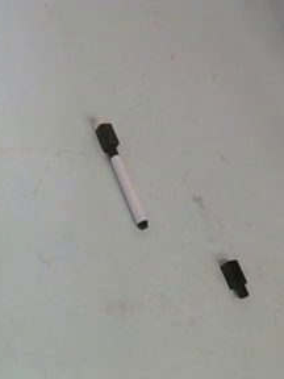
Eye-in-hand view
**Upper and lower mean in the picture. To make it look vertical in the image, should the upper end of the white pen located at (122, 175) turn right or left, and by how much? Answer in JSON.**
{"turn": "right", "degrees": 22}

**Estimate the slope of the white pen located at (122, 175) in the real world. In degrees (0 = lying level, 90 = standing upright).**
3 deg

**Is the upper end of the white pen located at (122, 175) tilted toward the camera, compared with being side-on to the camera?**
No

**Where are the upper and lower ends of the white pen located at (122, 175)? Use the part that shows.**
(99, 119) and (144, 229)

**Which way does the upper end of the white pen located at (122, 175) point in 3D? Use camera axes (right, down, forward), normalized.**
(-0.36, -0.86, 0.35)

